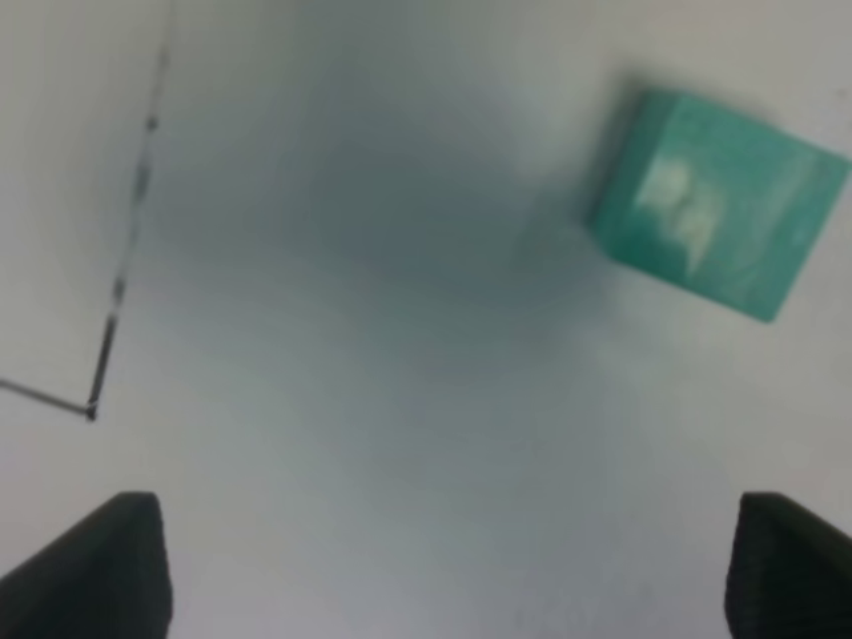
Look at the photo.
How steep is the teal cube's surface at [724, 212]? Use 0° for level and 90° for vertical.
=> 3 degrees
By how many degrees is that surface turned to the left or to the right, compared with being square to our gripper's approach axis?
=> to the left by 8 degrees
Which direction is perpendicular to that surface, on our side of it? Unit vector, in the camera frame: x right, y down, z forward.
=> x=-0.14, y=0.28, z=-0.95
